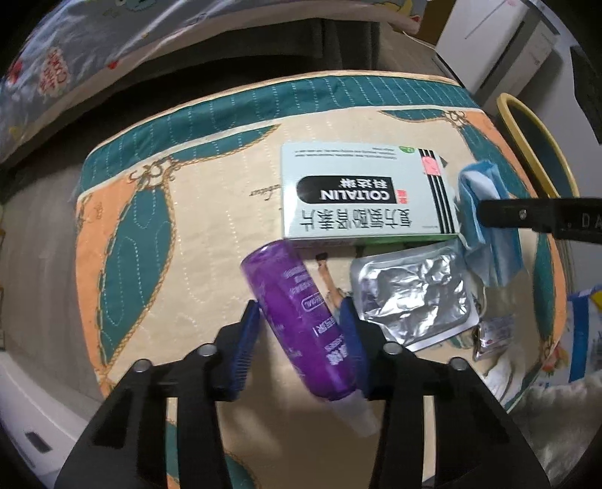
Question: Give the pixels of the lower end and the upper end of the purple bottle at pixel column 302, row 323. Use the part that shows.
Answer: column 343, row 398 and column 263, row 245

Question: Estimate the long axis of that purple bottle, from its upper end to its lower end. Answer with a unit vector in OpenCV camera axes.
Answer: (0.46, 0.86, -0.22)

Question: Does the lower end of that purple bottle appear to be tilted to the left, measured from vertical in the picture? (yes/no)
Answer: no

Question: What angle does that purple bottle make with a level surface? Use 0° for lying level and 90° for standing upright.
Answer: 1°

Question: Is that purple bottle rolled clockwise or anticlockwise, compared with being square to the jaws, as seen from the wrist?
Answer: anticlockwise

